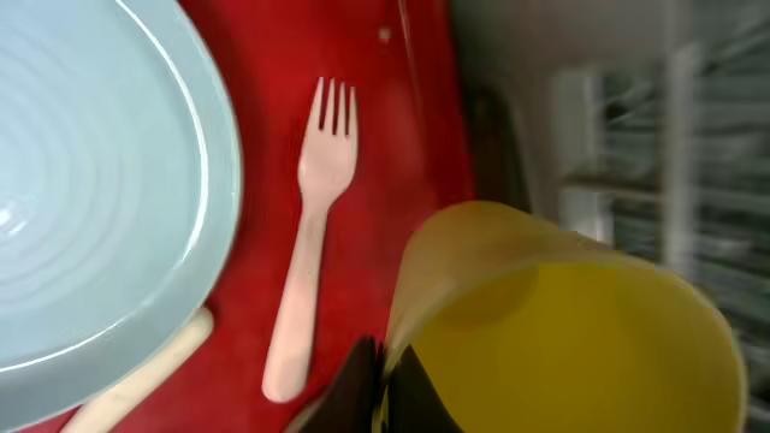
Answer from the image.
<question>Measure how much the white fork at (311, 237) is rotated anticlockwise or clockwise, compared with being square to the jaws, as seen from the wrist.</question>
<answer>clockwise by 13°</answer>
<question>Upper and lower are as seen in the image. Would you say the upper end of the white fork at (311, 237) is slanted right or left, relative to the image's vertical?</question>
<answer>right</answer>
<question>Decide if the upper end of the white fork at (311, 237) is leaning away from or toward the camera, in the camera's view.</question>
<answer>toward</answer>
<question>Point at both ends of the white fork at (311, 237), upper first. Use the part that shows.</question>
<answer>(344, 83) and (278, 402)</answer>
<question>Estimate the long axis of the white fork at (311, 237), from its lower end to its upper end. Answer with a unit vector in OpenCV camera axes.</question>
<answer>(0.23, -0.95, -0.21)</answer>
